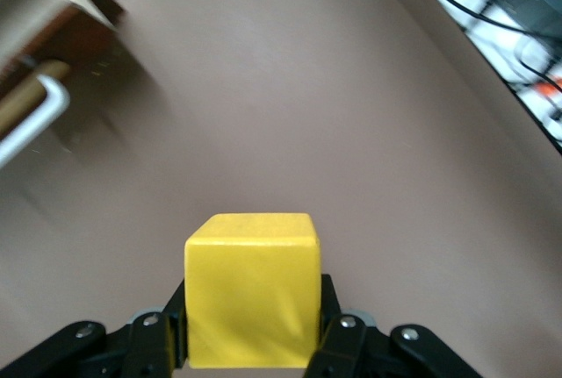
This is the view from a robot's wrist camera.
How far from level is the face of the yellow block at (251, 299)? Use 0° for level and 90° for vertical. 6°
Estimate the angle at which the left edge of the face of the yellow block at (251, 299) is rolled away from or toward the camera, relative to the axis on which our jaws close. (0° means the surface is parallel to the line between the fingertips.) 3° toward the camera
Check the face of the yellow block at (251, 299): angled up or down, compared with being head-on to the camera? down
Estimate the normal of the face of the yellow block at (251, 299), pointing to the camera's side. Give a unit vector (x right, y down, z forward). [0.06, 0.11, -0.99]
